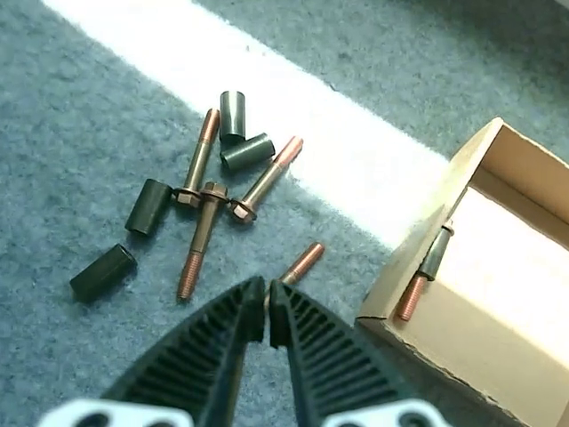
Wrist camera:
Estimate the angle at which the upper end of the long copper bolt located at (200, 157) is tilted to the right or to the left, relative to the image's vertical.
17 degrees to the right

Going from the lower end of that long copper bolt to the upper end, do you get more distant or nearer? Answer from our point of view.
more distant

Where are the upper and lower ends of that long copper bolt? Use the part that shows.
(215, 109) and (185, 204)

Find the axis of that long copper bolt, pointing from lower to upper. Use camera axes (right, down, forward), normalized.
x=0.18, y=-0.90, z=0.40

